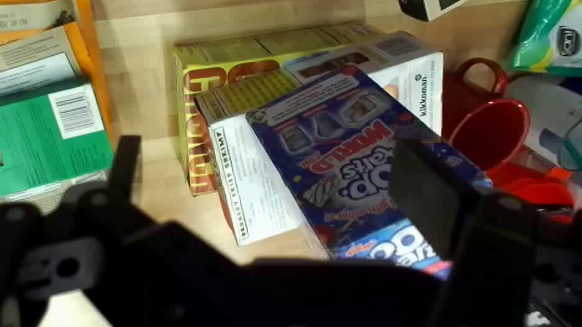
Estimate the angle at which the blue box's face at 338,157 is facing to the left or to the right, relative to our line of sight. left by 1°
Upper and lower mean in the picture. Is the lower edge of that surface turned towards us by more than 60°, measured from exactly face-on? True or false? false
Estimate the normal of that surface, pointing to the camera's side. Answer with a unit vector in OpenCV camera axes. (-0.07, -0.66, -0.75)
